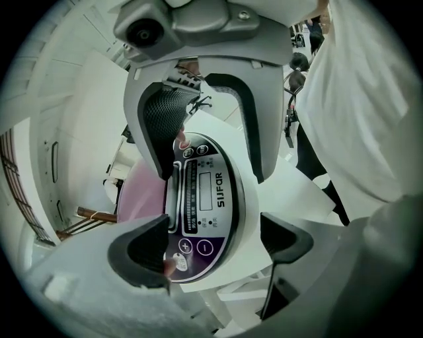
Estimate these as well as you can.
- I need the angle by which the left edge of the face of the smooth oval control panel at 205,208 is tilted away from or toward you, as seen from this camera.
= 18° away
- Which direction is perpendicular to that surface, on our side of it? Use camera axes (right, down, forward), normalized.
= x=-0.25, y=-0.39, z=-0.89
